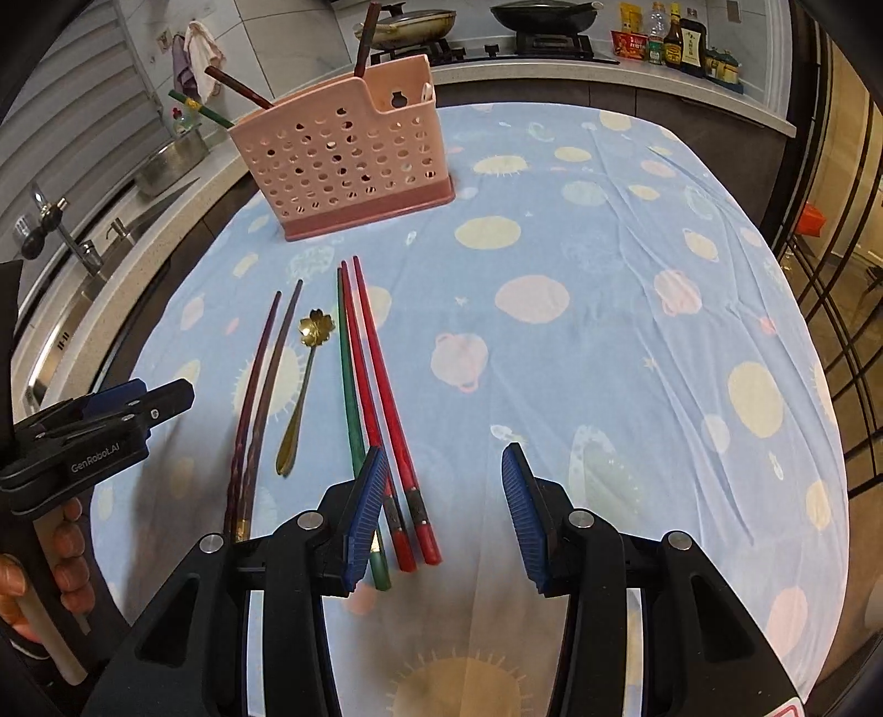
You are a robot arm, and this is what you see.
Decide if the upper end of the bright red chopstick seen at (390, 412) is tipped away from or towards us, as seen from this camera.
Away from us.
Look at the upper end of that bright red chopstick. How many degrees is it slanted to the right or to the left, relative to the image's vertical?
To the left by 14°.
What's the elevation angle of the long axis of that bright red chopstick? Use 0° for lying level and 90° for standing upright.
1°.
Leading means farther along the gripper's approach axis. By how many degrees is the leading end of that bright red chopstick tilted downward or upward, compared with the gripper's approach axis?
Upward by 40°.
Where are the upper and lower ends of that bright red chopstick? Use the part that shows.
(355, 256) and (435, 564)
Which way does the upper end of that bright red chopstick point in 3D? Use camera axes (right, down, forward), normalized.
[-0.29, -0.76, 0.58]
